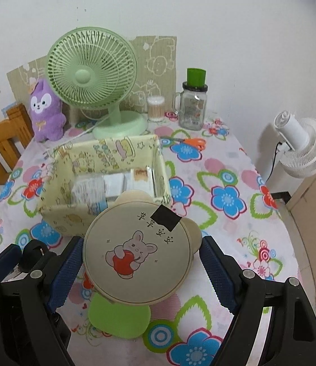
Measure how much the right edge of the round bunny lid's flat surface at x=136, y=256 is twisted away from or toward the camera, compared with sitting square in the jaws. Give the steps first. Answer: Normal (right, down, forward): [0.05, -0.51, -0.86]
Line between the fingertips: [1.00, 0.01, 0.09]
Result: 2° toward the camera.
